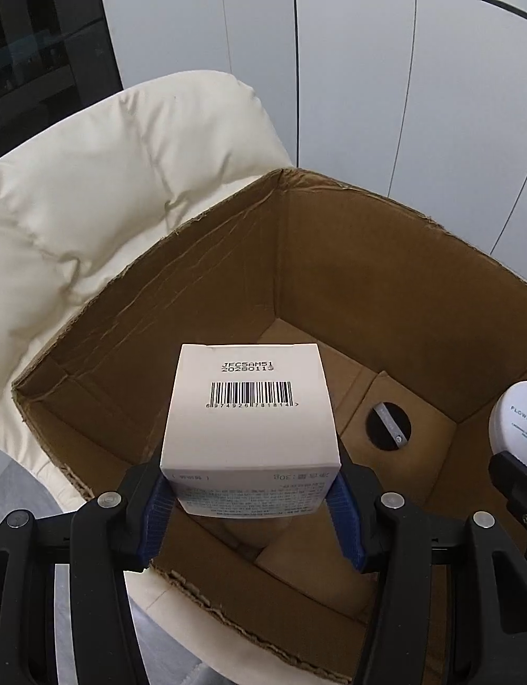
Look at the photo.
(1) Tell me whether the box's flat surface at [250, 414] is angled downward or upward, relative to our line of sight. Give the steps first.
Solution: Normal (right, down, forward): [0.03, -0.70, -0.71]
Result: up
